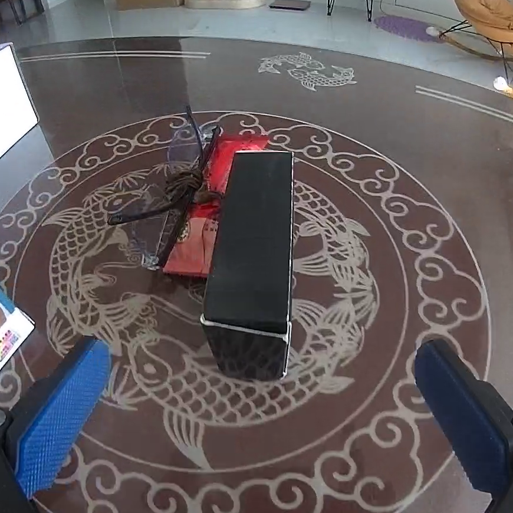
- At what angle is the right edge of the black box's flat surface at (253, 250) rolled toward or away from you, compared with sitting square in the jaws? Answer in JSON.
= {"direction": "toward", "degrees": 2}
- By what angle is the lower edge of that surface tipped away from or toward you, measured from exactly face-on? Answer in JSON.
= {"direction": "toward", "degrees": 38}
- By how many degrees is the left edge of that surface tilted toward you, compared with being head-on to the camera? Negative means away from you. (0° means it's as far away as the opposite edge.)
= -3
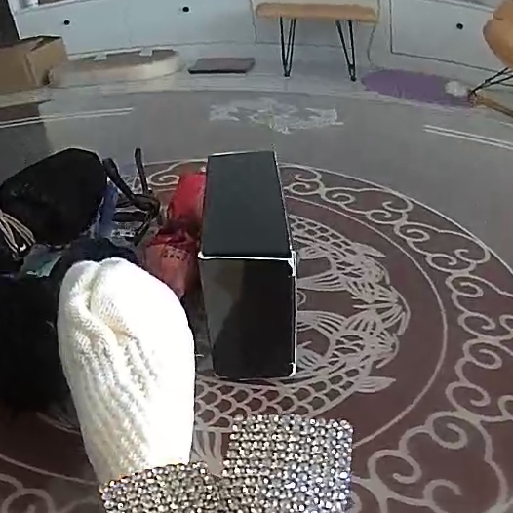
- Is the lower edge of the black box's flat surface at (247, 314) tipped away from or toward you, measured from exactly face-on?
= away
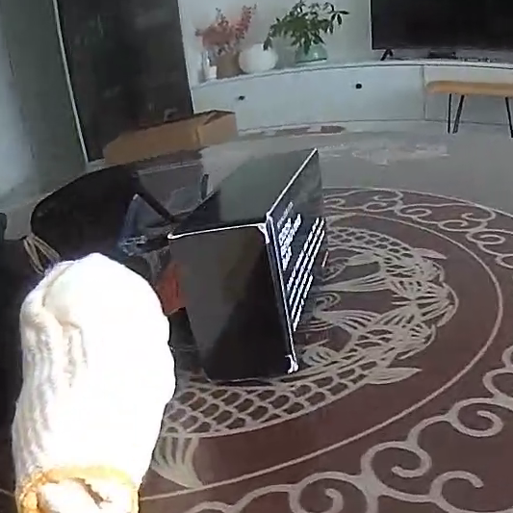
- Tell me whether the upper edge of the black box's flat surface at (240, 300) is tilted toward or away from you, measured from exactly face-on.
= toward
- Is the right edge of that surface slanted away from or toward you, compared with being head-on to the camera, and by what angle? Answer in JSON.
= {"direction": "toward", "degrees": 16}
